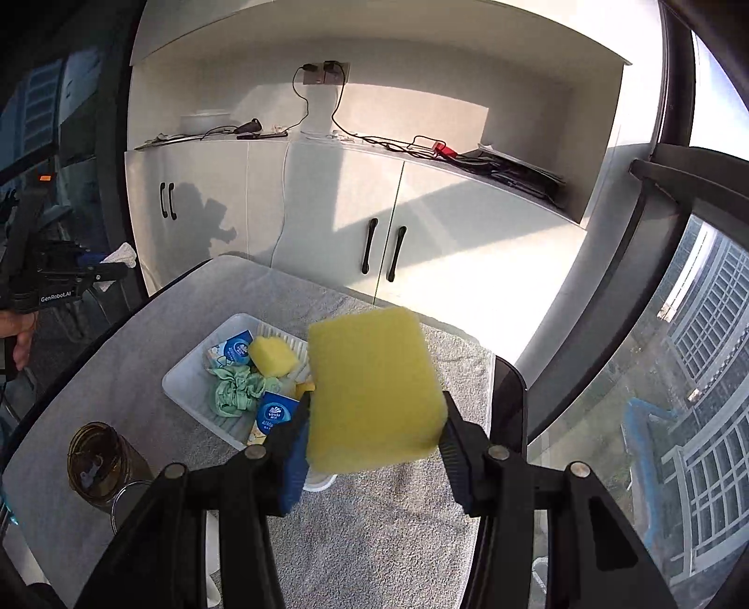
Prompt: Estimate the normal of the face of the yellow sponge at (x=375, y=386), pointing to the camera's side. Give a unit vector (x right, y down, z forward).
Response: x=-0.05, y=-0.72, z=-0.69

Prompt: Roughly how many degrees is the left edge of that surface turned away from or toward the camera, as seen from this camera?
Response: away by 3°

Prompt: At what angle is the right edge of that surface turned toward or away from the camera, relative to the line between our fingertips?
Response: toward by 3°

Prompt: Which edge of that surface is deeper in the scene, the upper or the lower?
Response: upper

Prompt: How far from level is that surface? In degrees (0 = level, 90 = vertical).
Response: 15°

